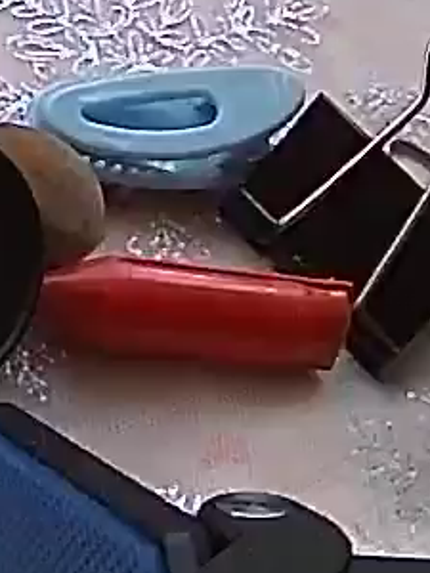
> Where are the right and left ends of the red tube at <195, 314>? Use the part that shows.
<351, 327> and <39, 299>
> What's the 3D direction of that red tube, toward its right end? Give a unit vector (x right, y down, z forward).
(0.92, 0.10, 0.37)
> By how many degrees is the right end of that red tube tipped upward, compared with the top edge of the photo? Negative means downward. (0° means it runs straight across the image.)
-5
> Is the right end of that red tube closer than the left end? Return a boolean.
False
